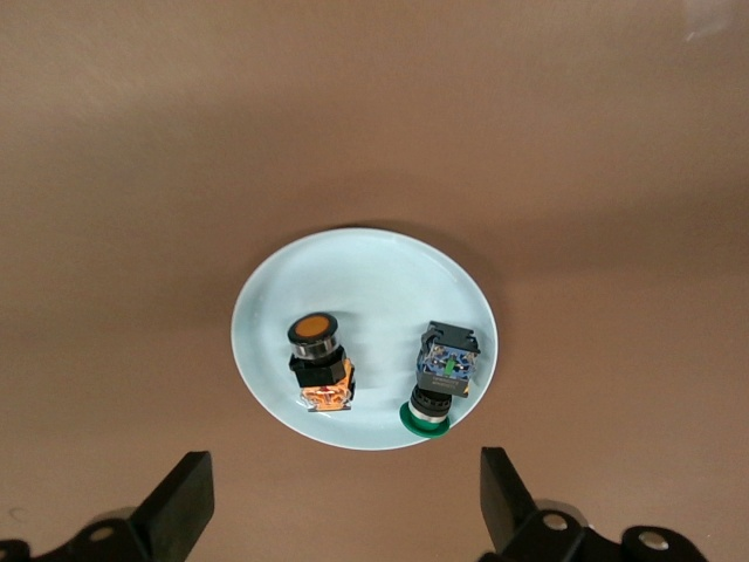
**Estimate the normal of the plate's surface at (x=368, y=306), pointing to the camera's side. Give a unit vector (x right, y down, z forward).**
(-0.06, 0.44, -0.89)

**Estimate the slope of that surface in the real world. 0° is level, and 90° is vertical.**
0 degrees.

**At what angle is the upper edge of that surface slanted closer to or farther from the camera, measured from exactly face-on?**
Closer by 30 degrees.

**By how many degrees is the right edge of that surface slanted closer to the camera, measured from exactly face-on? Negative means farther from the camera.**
5

